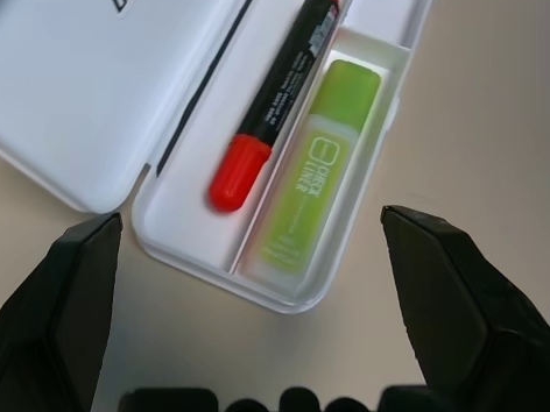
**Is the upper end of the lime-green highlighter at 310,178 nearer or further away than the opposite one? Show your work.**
Ends: upper 356,64; lower 265,285
Axis, lower to upper (right, down, forward): [0.37, -0.86, 0.34]
Result: further away

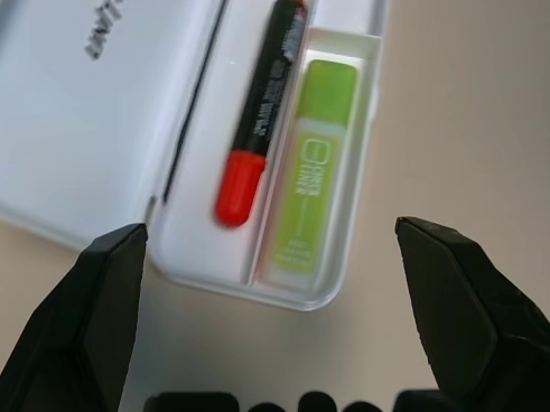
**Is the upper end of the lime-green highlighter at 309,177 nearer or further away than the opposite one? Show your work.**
Ends: upper 335,62; lower 283,286
Axis, lower to upper (right, down, forward): [0.23, -0.93, 0.30]
Result: further away

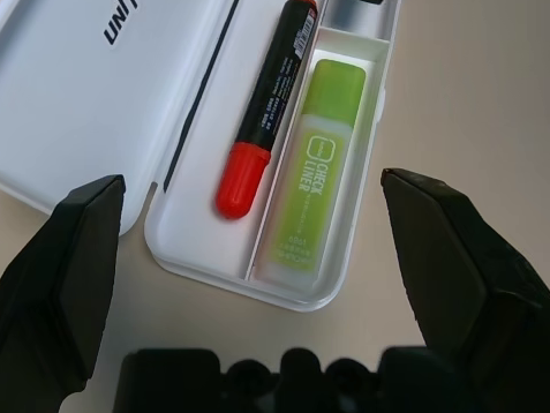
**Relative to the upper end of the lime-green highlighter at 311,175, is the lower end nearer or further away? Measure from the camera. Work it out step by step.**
Ends: lower 281,286; upper 341,62
Axis, upper to lower (right, down, forward): [-0.27, 0.92, -0.30]
Result: nearer

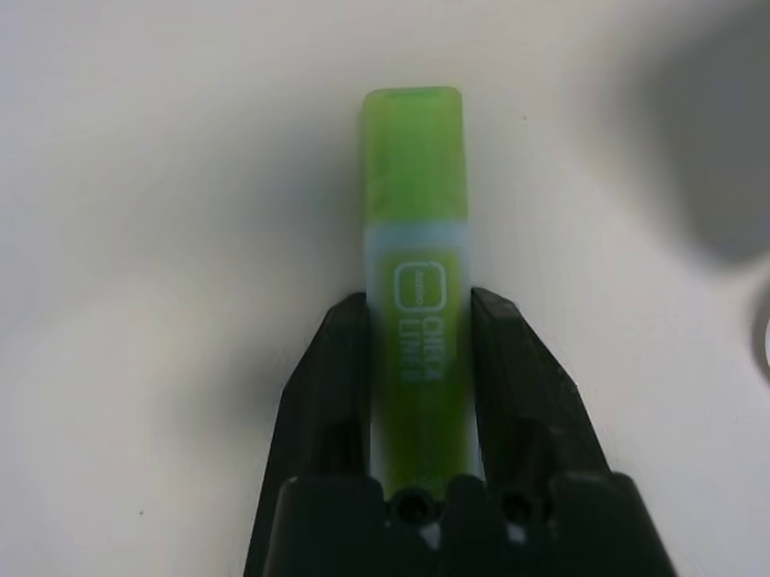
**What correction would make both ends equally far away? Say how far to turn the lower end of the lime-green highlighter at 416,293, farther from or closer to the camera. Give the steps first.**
Ends: lower 422,498; upper 411,89
Axis, upper to lower (right, down, forward): [0.02, 0.99, -0.11]
Result: turn it 7 degrees farther from the camera

